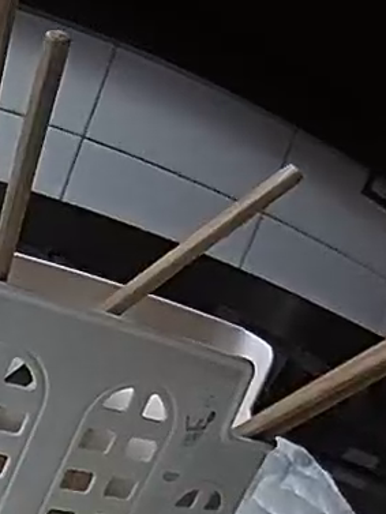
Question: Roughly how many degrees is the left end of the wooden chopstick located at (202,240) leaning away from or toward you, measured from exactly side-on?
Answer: 2° toward me

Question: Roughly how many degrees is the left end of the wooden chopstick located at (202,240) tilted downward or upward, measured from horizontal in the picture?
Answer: 36° downward

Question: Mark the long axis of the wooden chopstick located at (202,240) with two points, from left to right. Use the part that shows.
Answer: (105,313) and (299,169)

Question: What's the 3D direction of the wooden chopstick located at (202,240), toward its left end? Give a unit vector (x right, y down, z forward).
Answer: (-0.79, 0.61, -0.01)

